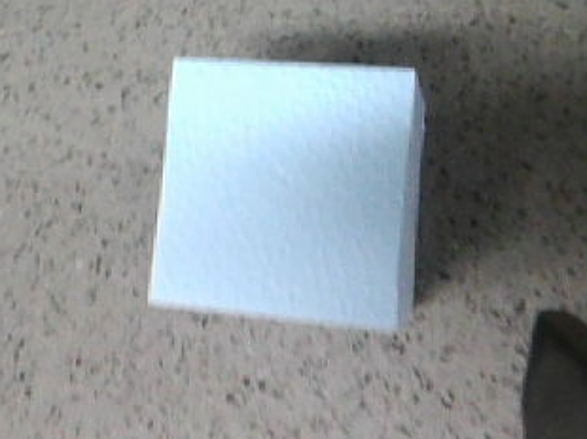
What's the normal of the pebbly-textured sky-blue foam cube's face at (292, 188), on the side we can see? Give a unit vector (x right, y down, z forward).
(-0.18, -0.07, -0.98)

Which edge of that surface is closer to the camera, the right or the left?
the right edge

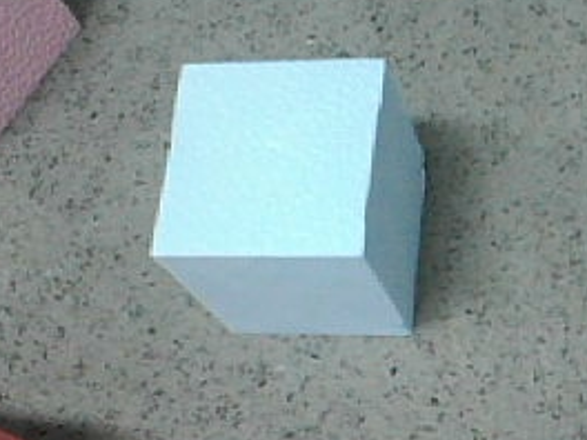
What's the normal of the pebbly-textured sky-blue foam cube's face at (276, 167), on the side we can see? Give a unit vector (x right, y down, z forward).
(-0.29, -0.44, -0.85)

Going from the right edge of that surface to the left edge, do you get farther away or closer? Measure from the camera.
farther away

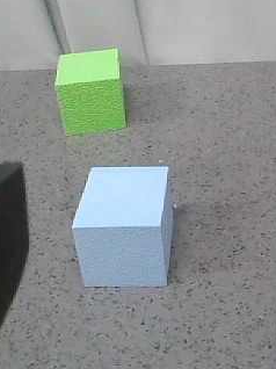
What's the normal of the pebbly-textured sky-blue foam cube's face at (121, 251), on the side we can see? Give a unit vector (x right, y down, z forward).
(-0.12, 0.66, -0.74)

